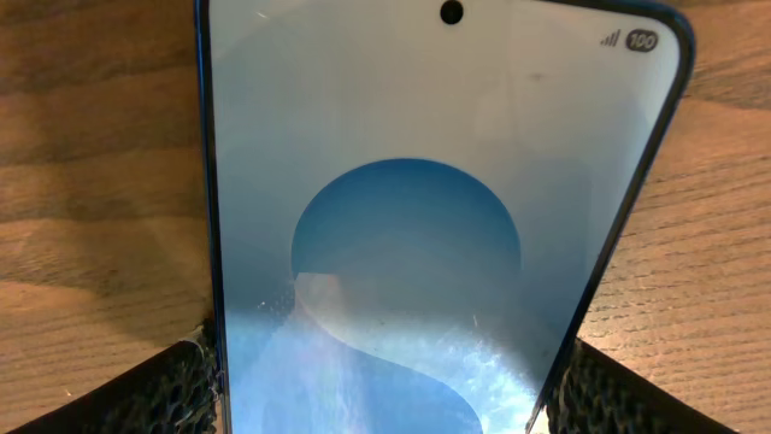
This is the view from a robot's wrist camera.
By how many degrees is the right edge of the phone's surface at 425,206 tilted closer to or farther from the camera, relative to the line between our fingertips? 0 degrees
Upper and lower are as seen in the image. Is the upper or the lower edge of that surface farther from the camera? the lower edge
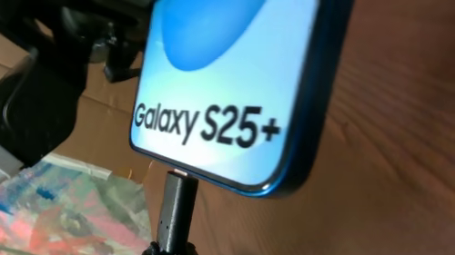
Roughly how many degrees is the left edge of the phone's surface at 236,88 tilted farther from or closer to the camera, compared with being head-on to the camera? farther from the camera by 41 degrees
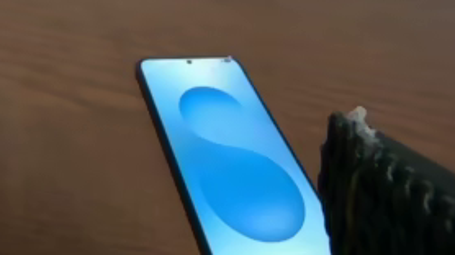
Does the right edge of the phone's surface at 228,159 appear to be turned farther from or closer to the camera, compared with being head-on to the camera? farther from the camera
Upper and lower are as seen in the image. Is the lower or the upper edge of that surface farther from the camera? the upper edge
